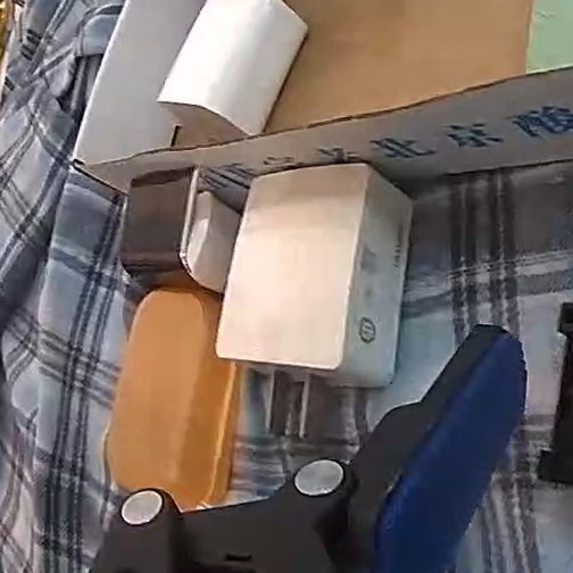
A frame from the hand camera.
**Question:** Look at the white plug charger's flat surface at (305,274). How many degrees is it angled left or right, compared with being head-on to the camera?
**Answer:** 44° left

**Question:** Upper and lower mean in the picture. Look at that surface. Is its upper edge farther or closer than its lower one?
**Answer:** Farther

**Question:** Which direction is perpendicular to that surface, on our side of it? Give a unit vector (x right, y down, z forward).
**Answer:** (-0.69, -0.28, -0.67)

